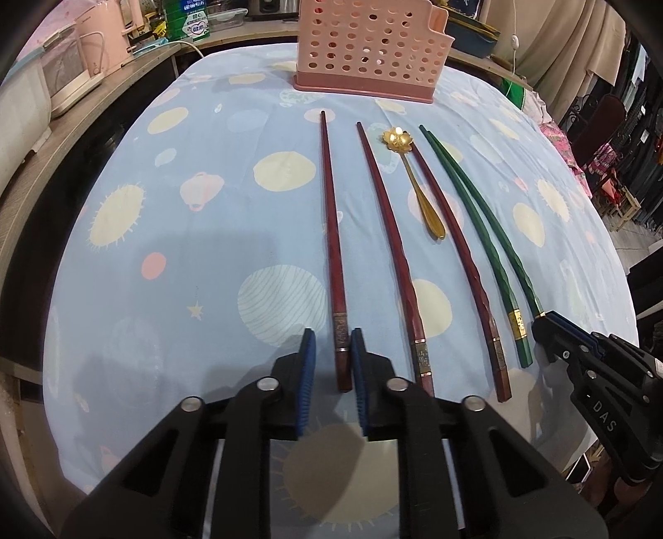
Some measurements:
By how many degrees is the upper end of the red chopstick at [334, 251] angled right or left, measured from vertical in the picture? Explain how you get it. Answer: Ends: upper [322, 110]; lower [345, 391]
Result: Left by 5 degrees
